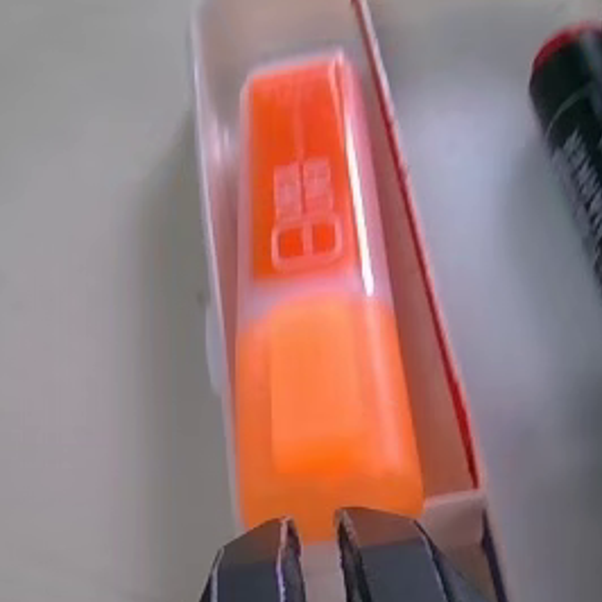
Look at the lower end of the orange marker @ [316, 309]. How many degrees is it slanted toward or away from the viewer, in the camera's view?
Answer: 45 degrees toward.
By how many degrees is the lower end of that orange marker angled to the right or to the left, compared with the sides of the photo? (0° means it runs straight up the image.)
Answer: 4 degrees right.
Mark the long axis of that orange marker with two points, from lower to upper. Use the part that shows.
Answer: [332, 537] and [298, 57]
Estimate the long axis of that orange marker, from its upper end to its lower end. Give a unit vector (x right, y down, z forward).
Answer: x=0.05, y=0.74, z=-0.67
